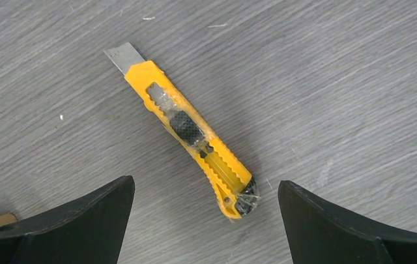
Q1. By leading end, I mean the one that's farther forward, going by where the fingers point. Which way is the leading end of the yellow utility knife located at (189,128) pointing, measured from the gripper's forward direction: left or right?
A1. left

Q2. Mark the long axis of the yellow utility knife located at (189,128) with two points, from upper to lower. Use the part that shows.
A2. (115,42) and (255,206)

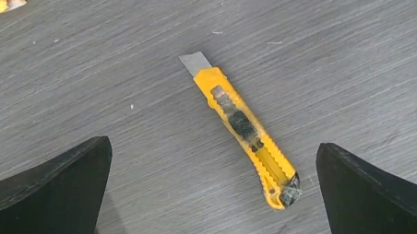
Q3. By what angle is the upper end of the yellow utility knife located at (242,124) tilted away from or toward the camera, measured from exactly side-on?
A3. 2° away from the camera

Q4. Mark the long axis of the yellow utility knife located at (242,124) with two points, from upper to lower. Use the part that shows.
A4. (189,50) and (297,200)

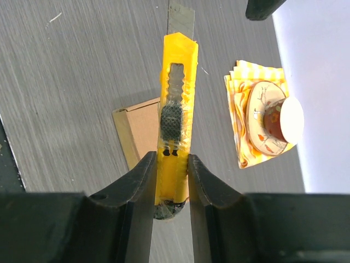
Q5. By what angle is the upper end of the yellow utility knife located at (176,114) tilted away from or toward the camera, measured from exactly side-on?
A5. 5° toward the camera

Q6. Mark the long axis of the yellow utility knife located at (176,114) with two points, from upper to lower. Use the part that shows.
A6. (183,0) and (170,219)

